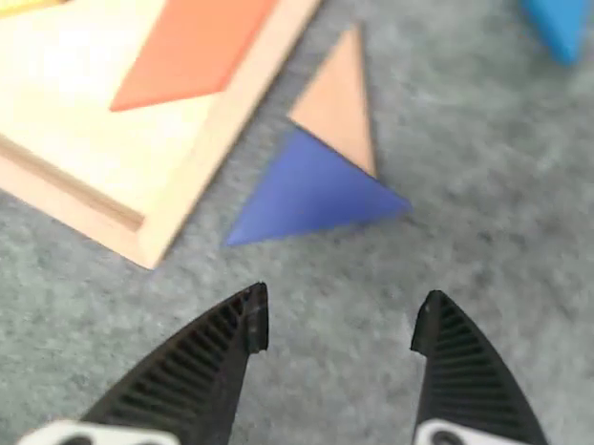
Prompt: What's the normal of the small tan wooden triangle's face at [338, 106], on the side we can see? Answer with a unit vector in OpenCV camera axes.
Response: (0.06, 0.26, -0.96)

